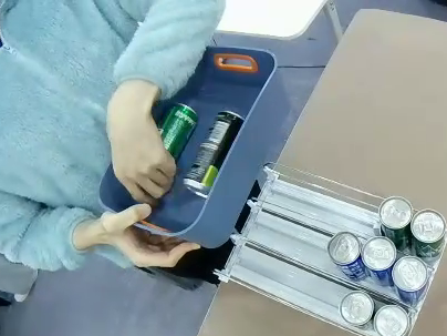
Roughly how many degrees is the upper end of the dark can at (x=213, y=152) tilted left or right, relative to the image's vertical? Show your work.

Ends: upper (x=232, y=112); lower (x=195, y=193)
Result: Right by 25 deg

